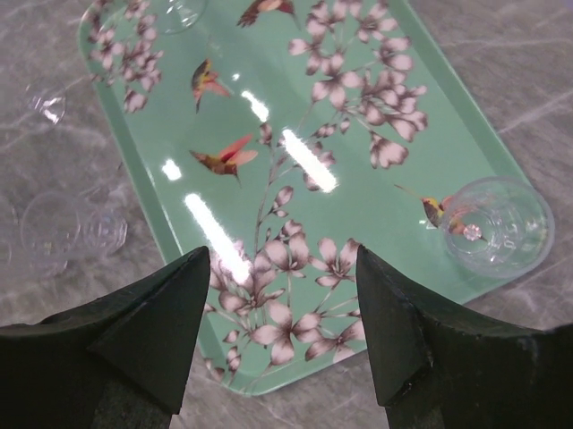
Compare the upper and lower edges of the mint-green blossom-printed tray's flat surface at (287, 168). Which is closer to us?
the lower edge

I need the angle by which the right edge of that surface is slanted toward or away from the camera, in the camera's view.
toward the camera by 15°

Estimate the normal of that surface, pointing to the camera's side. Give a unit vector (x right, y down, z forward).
(-0.25, -0.10, -0.96)

